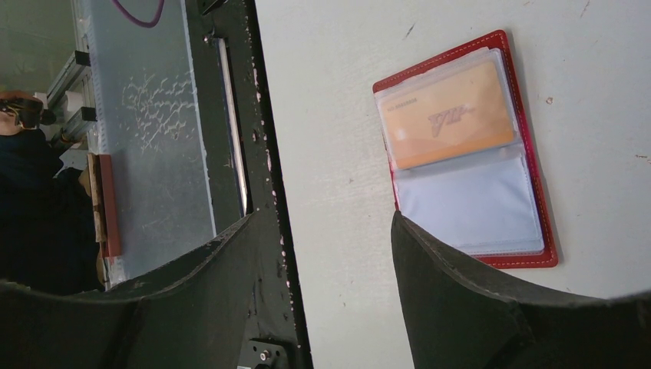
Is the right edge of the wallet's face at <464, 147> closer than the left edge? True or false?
true
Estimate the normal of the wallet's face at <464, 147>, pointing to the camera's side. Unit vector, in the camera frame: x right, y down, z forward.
[-0.62, 0.12, -0.77]
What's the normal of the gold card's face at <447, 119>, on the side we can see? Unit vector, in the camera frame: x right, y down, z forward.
[-0.62, 0.13, -0.77]
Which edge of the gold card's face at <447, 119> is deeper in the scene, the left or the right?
left
